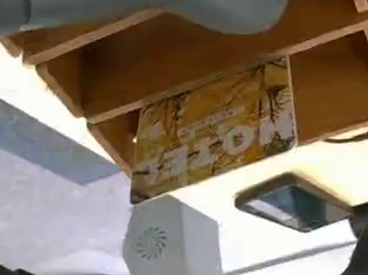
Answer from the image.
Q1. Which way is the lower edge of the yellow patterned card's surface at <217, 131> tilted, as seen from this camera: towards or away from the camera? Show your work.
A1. Normal (right, down, forward): x=-0.56, y=-0.55, z=-0.62
Result: Towards.

